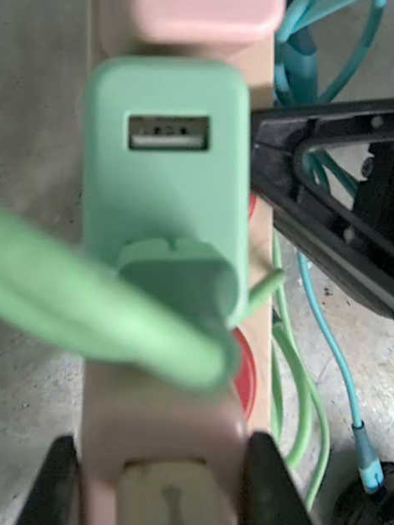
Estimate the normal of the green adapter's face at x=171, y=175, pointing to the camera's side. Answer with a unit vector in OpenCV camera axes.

x=0.11, y=0.17, z=-0.98

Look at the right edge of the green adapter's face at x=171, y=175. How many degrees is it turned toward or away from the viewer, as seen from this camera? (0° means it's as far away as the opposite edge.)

away by 4°

